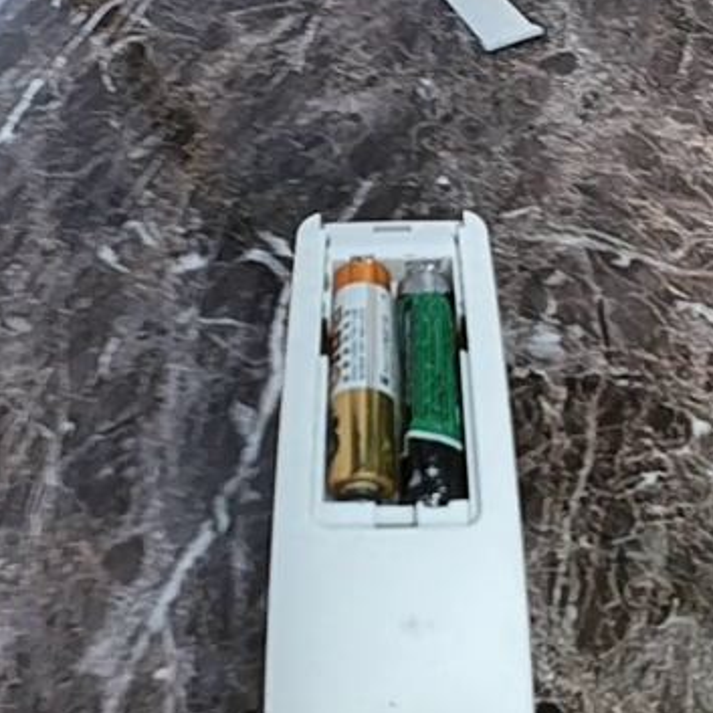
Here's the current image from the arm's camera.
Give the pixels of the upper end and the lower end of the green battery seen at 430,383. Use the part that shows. 425,263 and 434,504
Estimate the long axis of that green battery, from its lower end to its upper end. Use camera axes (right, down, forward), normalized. (0.03, -0.82, 0.58)
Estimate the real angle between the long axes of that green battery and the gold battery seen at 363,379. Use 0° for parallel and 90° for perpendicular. 2°.
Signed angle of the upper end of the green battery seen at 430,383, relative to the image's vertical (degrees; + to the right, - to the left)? -2
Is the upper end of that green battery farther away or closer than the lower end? Farther away.
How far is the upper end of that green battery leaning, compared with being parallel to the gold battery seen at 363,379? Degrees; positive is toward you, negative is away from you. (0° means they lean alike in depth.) -1
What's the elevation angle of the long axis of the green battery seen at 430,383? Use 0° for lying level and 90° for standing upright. 5°.
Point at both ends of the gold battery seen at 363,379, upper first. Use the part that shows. 362,259 and 365,500
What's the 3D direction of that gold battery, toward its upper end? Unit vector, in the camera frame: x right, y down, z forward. (-0.01, -0.83, 0.56)
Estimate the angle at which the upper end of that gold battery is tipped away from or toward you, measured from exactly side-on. Away by 33°.
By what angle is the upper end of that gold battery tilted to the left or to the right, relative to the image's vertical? Left by 1°.
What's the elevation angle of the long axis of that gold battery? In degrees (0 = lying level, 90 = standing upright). 4°.
